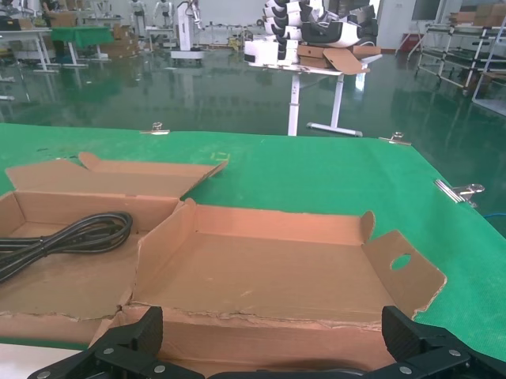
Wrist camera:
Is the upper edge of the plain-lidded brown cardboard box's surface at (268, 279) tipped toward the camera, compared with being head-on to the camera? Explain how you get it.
Normal (right, down, forward): (0.05, -0.96, -0.27)
Result: no
